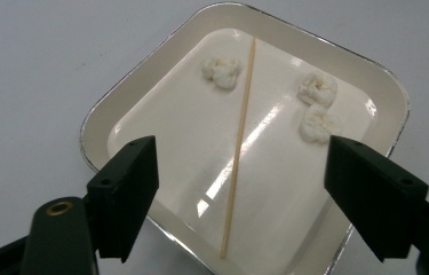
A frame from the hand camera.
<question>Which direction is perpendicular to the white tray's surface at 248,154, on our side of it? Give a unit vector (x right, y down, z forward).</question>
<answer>[-0.06, -0.42, -0.90]</answer>
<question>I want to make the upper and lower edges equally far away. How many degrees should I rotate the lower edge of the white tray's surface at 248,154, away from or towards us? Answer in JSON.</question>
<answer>{"turn": "away", "degrees": 21}</answer>
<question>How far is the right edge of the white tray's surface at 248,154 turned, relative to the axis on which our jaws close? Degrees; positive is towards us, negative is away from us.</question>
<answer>3</answer>
